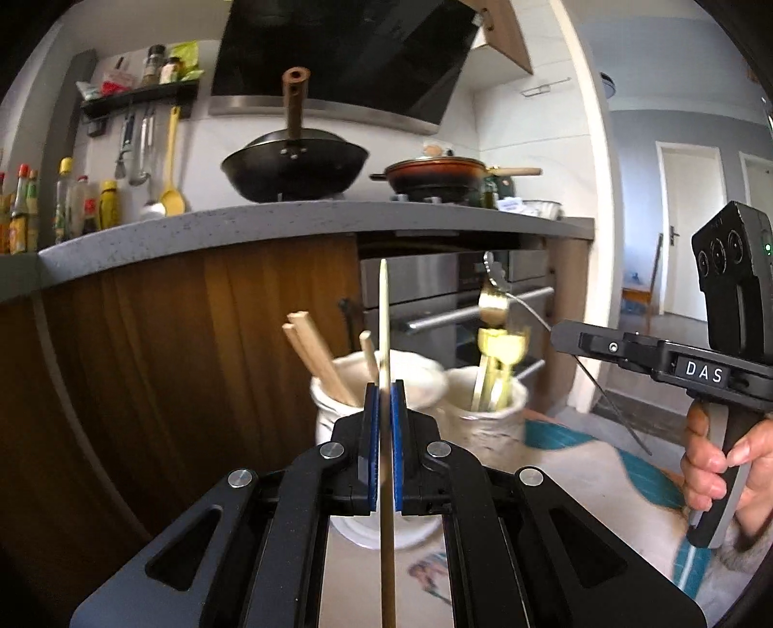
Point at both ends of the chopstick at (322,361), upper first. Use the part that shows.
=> (295,311) and (350,411)
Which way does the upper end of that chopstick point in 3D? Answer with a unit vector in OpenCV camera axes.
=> [-0.29, -0.81, -0.51]
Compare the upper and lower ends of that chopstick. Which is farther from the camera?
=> The lower end.
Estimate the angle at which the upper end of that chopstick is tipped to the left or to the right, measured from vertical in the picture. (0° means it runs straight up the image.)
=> To the left by 29°.
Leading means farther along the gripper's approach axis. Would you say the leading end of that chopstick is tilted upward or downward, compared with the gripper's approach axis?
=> Downward.
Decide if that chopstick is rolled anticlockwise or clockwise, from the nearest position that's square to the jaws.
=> Anticlockwise.
